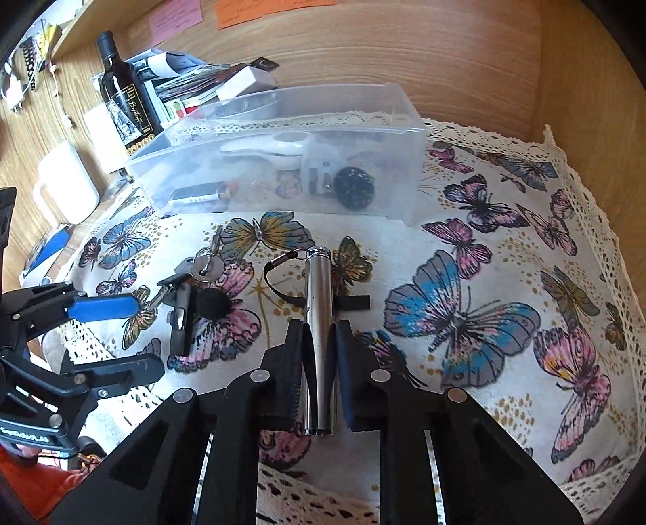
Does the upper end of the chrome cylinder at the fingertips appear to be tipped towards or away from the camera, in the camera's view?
Away from the camera
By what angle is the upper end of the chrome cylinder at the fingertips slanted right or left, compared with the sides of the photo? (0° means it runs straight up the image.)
Left by 1°
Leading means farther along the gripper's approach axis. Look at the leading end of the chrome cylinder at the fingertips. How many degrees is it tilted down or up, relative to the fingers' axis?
Up by 42°
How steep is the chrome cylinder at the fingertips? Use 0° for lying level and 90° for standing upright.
5°
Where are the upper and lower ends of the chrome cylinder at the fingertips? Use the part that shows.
(319, 246) and (321, 435)
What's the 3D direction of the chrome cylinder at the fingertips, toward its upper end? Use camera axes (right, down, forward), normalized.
x=-0.02, y=-0.82, z=0.57
